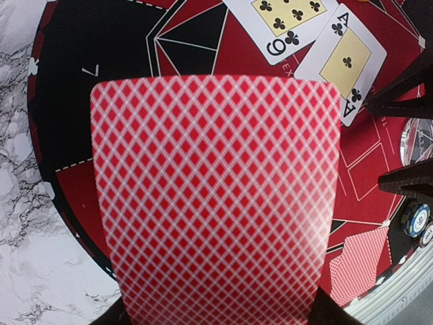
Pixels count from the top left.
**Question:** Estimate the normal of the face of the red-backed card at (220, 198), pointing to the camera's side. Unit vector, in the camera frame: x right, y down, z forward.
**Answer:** x=0.06, y=0.18, z=-0.98

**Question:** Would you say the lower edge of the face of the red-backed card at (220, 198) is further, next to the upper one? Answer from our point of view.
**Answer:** Yes

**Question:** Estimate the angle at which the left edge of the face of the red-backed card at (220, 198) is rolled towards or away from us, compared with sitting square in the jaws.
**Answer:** Towards us by 5°

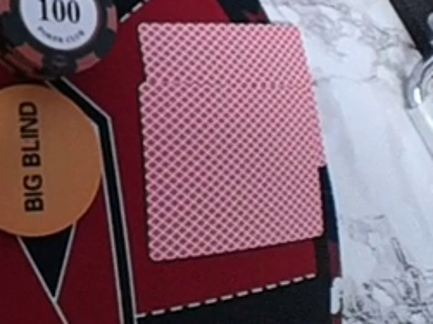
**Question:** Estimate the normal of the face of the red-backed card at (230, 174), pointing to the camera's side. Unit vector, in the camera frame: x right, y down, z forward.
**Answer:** x=0.61, y=-0.14, z=-0.78

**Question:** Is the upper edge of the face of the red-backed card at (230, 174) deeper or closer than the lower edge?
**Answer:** Deeper

